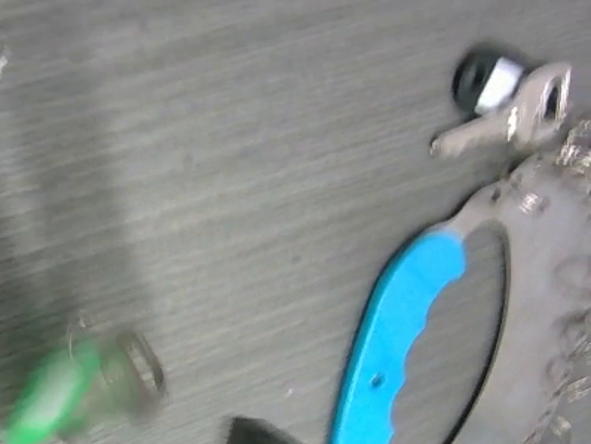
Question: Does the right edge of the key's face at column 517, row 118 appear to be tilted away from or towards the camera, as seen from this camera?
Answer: Away

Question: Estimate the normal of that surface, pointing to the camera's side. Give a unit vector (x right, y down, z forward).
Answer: [0.56, 0.17, -0.82]

